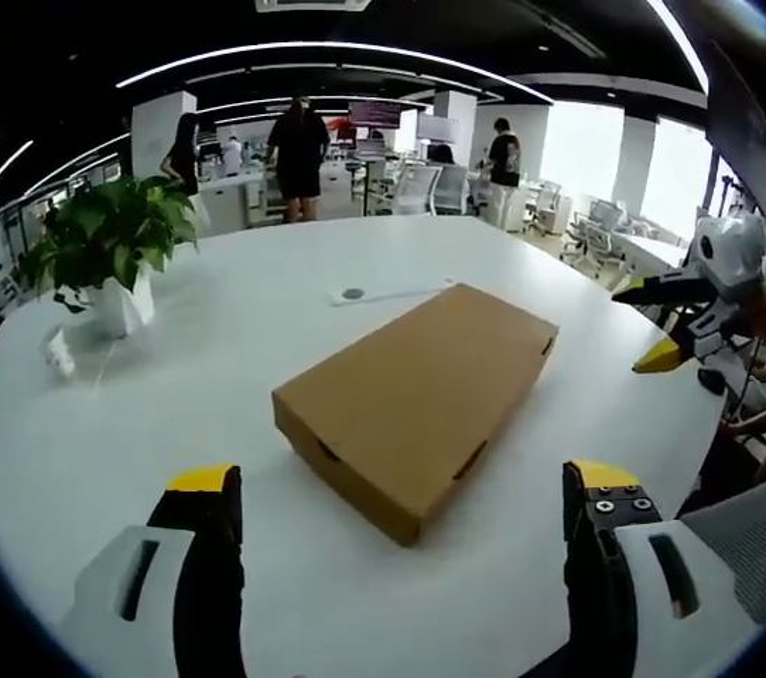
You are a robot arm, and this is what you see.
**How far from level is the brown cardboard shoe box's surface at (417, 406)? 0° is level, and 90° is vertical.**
1°

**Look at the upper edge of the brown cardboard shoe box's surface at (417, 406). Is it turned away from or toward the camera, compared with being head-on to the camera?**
away

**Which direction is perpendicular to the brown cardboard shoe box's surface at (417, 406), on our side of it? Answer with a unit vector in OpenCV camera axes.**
[0.04, -0.79, -0.61]

